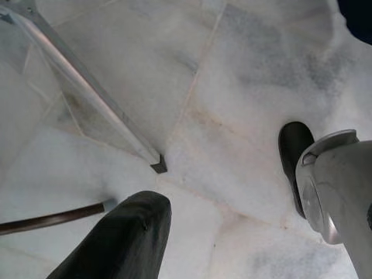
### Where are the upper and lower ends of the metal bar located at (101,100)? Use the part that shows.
(15,5) and (165,171)

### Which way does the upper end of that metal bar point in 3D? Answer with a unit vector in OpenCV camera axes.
[-0.30, -0.50, -0.81]

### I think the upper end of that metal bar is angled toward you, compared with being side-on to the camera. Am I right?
yes

